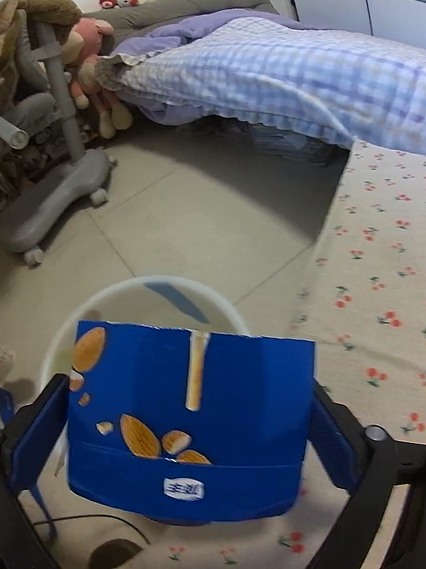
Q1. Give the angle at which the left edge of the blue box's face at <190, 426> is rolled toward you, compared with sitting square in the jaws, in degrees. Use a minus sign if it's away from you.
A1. -3

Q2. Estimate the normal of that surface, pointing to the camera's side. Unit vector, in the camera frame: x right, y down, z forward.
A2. [0.06, -0.36, -0.93]

